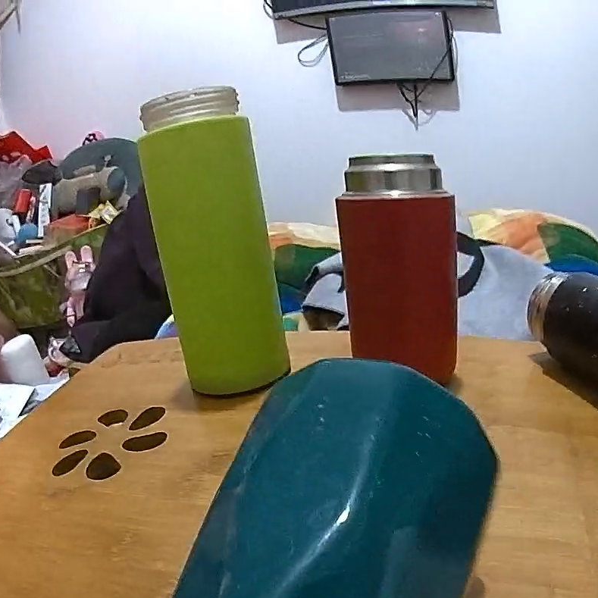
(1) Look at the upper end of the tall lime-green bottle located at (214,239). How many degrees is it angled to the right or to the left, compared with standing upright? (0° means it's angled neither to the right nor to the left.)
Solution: 0 degrees
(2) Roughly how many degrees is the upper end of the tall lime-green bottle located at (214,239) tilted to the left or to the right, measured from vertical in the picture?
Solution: 11 degrees left
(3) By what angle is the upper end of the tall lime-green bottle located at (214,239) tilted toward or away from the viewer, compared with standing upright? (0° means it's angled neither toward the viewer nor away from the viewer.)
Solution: 0 degrees
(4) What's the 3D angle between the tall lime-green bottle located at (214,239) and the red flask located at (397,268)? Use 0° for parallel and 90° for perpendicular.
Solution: 2 degrees
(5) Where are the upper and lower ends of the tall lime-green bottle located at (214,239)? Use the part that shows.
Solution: (187,90) and (245,391)
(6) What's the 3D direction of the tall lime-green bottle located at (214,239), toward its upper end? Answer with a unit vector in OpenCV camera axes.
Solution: [-0.13, -0.96, -0.26]
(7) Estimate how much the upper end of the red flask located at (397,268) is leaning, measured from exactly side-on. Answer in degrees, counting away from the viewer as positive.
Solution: -13
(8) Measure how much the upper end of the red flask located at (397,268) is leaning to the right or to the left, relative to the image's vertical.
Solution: 6 degrees left
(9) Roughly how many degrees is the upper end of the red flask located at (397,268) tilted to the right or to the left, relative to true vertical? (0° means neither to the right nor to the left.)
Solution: 2 degrees left
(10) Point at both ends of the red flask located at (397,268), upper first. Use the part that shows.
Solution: (383,154) and (406,385)
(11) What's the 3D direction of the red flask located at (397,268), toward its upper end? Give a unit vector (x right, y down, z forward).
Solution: [-0.16, -0.96, -0.24]
